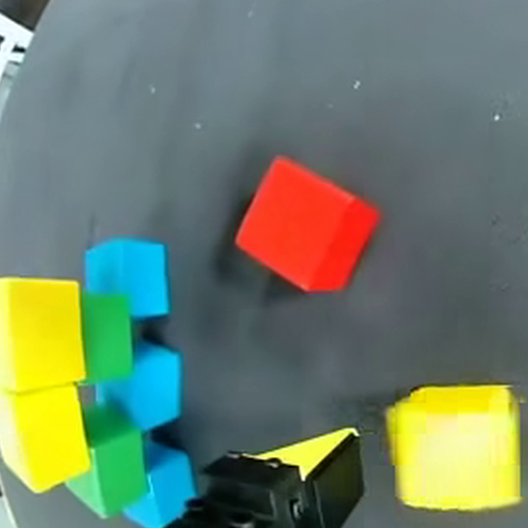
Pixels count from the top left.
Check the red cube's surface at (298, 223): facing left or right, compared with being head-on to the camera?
left
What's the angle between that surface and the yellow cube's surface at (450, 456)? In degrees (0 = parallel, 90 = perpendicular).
0°
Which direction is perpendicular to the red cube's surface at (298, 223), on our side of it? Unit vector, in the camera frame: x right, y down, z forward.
(-0.52, -0.06, -0.85)
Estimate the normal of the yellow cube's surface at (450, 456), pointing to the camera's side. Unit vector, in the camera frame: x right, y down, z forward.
(-0.52, -0.06, -0.85)
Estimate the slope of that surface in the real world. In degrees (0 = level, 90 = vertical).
1°
